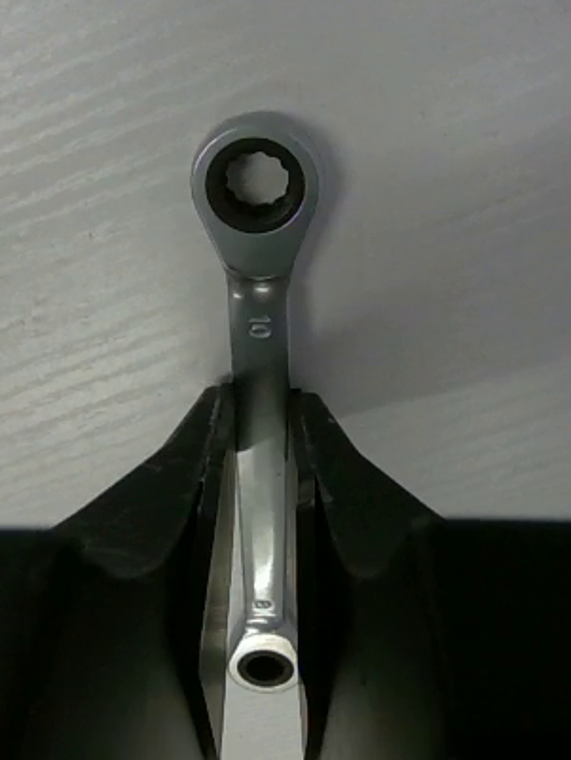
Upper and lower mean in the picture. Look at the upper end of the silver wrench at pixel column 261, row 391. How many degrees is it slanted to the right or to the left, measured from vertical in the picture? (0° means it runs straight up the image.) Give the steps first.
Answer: Ends: upper column 253, row 114; lower column 270, row 691
Result: 2 degrees left
